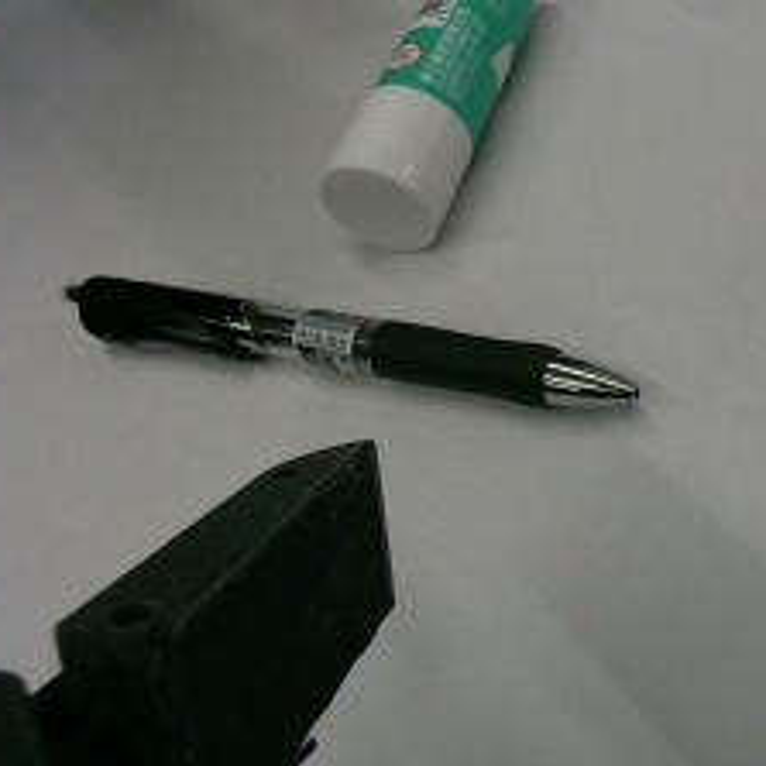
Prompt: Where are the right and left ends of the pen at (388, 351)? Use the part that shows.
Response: (638, 392) and (65, 299)

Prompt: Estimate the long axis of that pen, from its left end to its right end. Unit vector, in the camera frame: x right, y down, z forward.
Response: x=0.76, y=0.14, z=-0.63

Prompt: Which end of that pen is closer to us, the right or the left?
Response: the right end

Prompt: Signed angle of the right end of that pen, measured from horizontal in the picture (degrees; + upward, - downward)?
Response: -9

